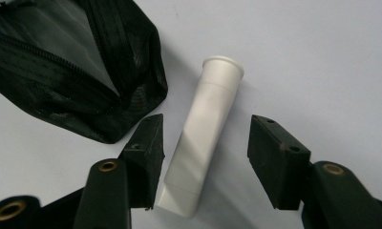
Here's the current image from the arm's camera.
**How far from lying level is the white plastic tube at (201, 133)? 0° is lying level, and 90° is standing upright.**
8°

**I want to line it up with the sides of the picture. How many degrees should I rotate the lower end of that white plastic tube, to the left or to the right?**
Turn it 19° right

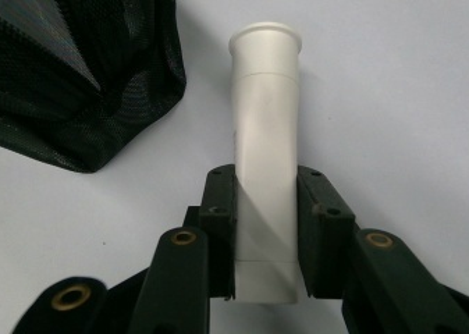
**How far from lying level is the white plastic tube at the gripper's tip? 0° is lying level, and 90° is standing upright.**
13°

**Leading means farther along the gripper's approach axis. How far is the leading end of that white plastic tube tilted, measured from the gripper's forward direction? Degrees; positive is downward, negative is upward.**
-71

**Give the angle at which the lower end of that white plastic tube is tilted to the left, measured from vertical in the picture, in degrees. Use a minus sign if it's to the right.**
0

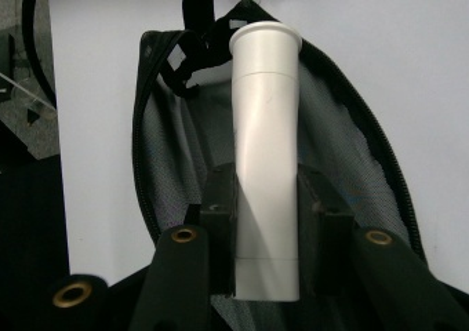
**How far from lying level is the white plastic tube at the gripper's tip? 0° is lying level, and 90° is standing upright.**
3°

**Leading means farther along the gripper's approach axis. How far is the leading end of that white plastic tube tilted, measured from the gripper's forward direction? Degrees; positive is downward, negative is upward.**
-55

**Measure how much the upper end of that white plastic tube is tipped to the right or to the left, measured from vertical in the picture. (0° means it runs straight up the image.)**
1° left

